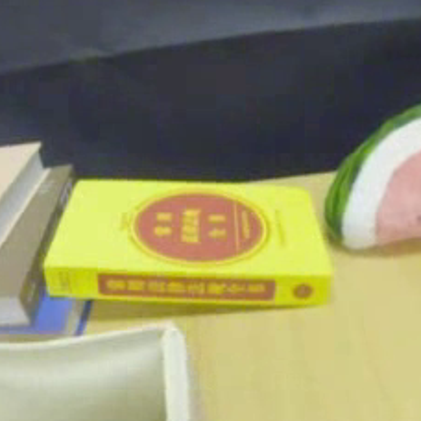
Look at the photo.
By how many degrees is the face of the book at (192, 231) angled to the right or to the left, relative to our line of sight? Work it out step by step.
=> Normal (right, down, forward): [0.05, -0.83, -0.56]
Result: 3° right
